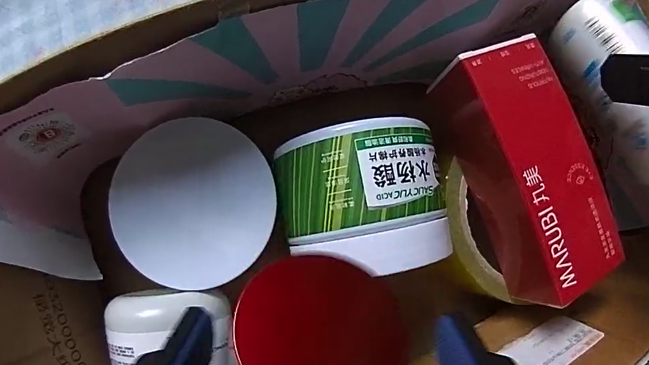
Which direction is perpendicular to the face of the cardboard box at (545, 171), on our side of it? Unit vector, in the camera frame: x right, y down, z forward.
x=0.06, y=-0.14, z=-0.99
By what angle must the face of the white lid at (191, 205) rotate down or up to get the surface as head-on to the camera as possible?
turn it down by 5°
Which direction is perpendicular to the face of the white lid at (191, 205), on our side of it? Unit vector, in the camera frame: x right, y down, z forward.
x=0.16, y=-0.14, z=-0.98
